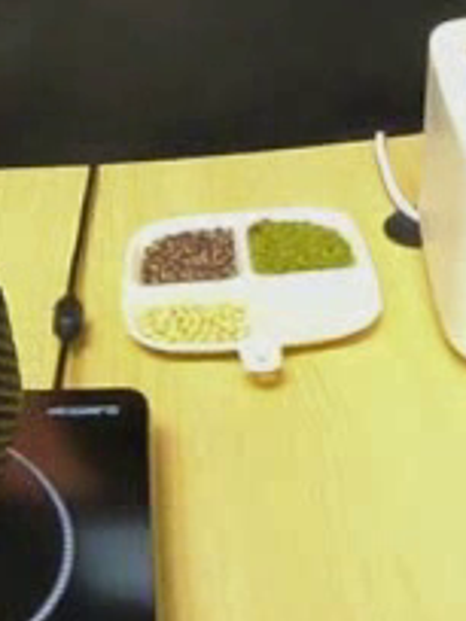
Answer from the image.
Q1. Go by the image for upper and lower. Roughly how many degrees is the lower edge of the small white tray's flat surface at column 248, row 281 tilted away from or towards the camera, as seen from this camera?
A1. 47° towards

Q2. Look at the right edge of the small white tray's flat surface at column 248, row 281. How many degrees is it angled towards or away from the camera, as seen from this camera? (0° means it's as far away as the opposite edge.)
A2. 8° towards

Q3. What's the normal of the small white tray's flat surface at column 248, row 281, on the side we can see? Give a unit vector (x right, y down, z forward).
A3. x=-0.11, y=-0.71, z=-0.70

